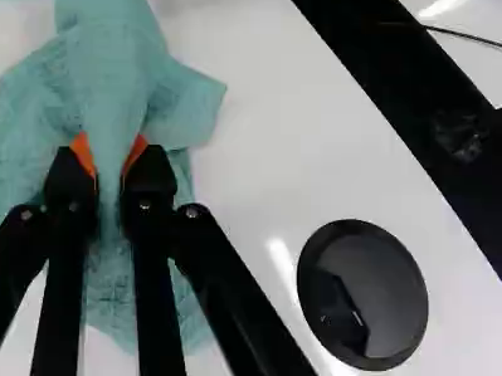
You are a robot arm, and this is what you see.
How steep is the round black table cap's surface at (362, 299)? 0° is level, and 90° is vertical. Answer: 1 degree
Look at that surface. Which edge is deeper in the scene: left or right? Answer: The right edge
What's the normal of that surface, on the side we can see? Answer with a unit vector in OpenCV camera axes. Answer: (0.39, -0.08, -0.92)
